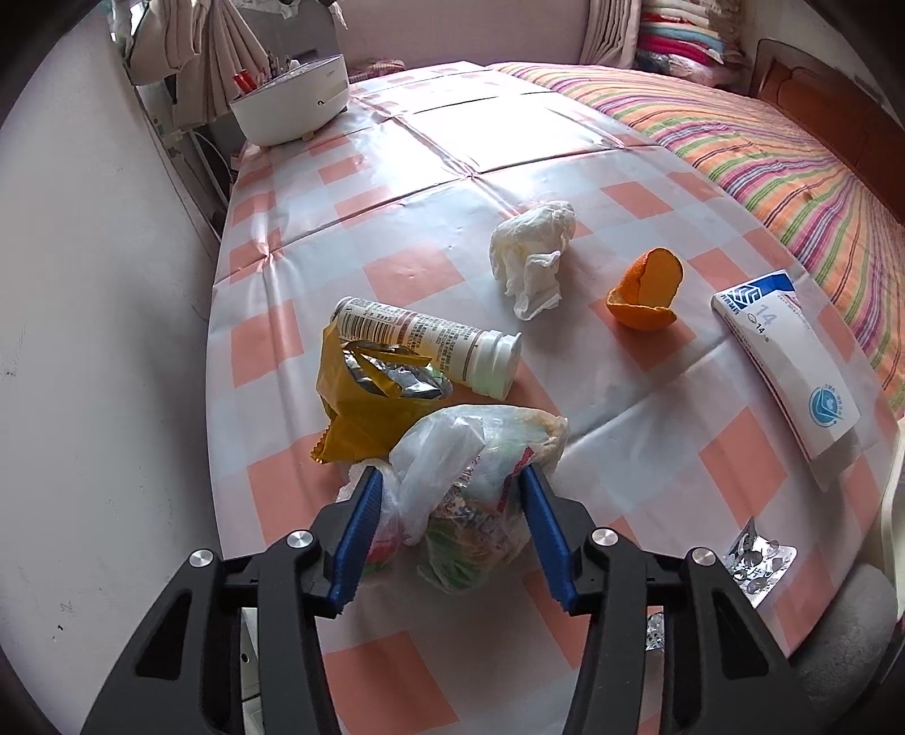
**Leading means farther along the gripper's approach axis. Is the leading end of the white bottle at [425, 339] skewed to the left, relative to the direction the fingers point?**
yes

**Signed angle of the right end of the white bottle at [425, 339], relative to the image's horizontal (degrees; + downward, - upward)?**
19

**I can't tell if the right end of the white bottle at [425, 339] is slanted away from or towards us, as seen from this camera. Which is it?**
towards us

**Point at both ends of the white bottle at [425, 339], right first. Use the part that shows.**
[517, 372] and [333, 308]

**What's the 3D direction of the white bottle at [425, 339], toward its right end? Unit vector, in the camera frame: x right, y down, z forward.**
x=0.90, y=0.33, z=-0.30

